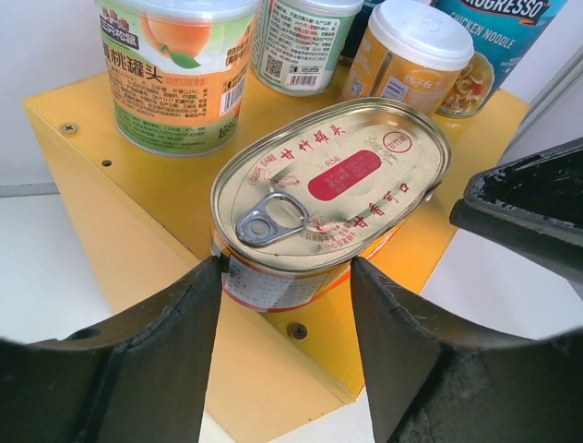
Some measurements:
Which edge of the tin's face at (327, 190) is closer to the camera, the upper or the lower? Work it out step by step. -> Normal (right, down, forward): x=0.18, y=-0.59, z=-0.79
Result: lower
